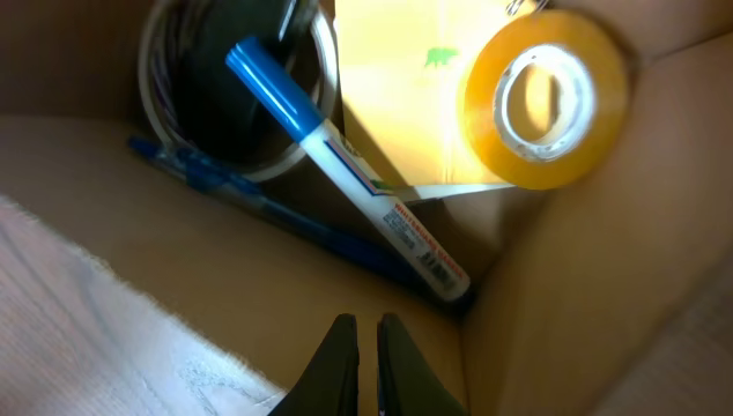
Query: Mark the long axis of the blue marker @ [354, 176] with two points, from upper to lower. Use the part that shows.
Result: [237, 45] and [463, 298]
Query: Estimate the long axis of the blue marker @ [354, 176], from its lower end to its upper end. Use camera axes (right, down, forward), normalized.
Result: [-0.65, -0.72, -0.24]
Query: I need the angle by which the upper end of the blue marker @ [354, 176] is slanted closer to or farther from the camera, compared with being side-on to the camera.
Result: closer to the camera by 11 deg
